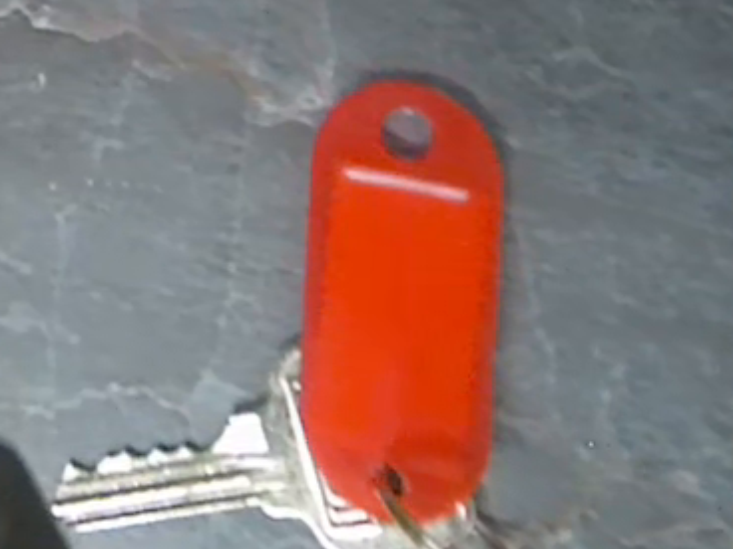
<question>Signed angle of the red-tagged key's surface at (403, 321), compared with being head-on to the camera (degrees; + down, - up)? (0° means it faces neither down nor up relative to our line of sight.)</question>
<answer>11</answer>
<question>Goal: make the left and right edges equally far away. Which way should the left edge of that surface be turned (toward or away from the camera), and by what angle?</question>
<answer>Turn it 2 degrees toward the camera.</answer>
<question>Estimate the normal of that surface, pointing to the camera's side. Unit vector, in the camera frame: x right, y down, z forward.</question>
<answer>[-0.06, 0.17, -0.98]</answer>
